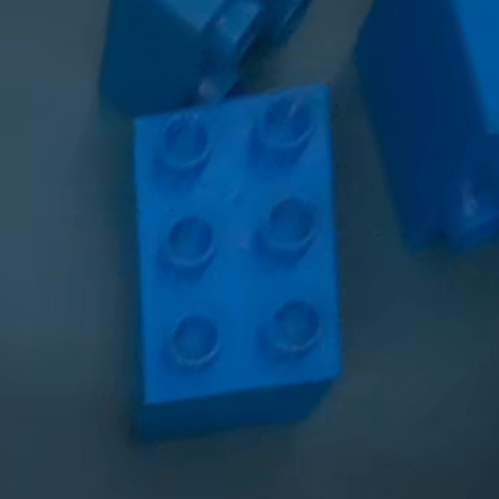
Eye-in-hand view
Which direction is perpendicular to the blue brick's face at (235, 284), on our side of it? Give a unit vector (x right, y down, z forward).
[0.16, -0.46, -0.88]
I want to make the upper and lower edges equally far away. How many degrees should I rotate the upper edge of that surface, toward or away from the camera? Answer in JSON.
{"turn": "toward", "degrees": 26}
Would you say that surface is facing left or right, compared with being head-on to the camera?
right
